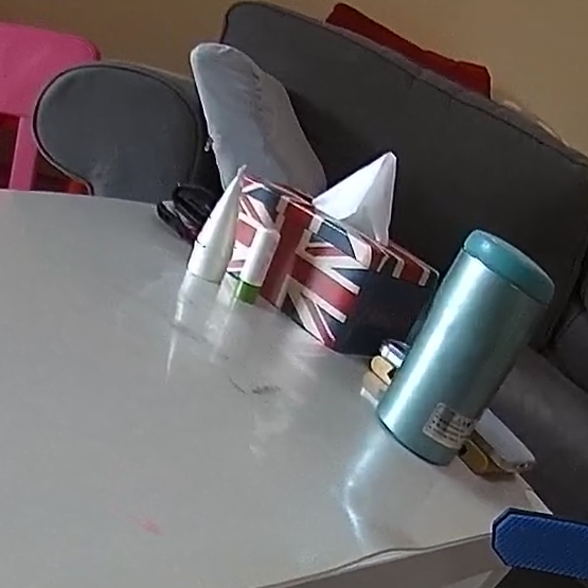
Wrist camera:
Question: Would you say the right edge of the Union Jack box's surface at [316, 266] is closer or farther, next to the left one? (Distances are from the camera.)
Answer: Closer.

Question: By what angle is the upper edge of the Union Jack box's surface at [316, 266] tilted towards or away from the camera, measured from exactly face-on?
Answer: 7° away from the camera.

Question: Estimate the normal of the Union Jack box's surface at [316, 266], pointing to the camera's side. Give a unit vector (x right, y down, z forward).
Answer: [-0.62, -0.06, -0.78]

